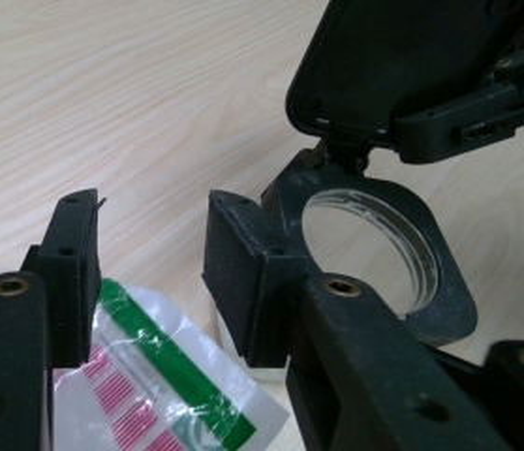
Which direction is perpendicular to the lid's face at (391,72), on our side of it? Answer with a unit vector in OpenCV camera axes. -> x=0.22, y=0.66, z=-0.72
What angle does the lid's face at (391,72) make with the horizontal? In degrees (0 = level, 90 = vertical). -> 75 deg
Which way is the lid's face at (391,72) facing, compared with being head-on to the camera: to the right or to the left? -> To the right
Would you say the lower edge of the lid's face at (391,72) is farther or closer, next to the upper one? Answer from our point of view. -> Farther
